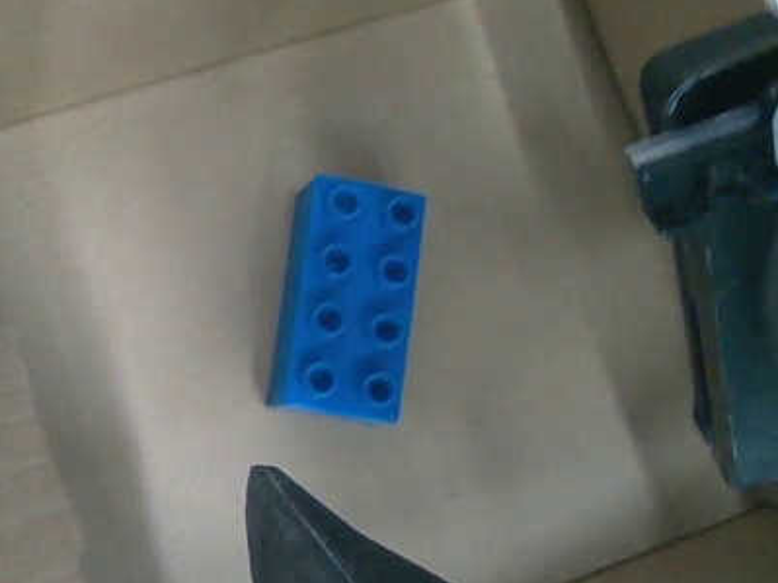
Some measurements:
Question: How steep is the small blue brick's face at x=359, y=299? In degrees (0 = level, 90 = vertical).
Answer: 4 degrees

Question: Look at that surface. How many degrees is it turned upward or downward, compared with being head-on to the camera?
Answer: up by 7 degrees

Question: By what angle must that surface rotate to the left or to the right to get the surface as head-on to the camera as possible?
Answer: turn it left by 19 degrees

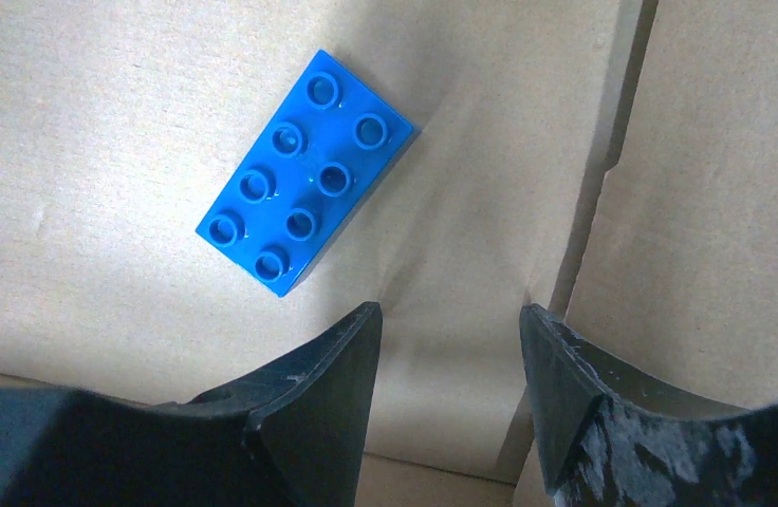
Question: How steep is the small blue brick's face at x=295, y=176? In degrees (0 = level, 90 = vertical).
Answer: 5 degrees

